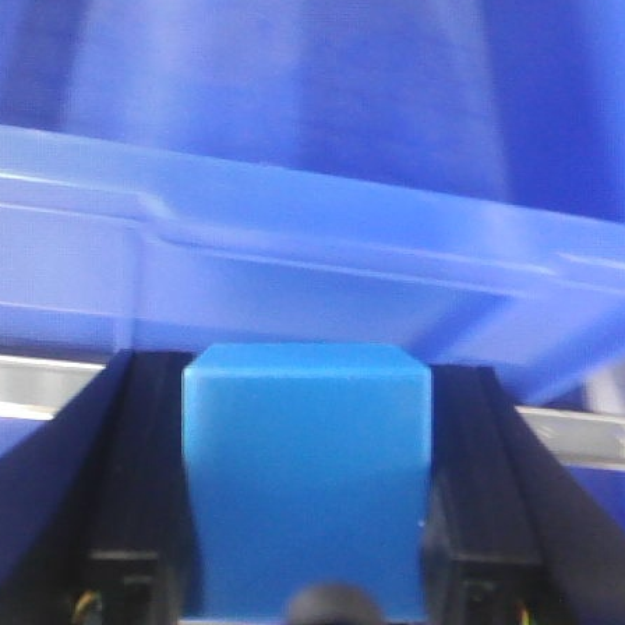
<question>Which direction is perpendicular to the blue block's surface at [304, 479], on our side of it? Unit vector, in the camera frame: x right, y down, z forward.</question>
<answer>[0.08, 0.11, -0.99]</answer>
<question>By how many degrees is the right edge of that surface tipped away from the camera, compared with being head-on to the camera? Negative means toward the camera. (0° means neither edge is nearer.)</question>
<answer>4</answer>
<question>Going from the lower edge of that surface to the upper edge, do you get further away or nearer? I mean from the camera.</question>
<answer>nearer</answer>
